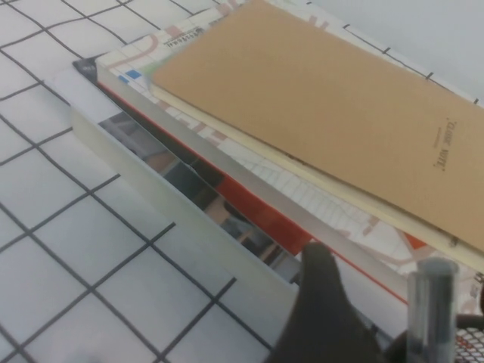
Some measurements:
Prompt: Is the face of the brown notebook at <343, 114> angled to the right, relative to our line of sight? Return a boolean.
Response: true

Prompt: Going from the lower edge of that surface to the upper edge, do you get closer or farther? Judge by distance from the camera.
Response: farther

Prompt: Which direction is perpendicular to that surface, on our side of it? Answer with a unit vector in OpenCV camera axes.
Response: (0.22, -0.67, -0.71)

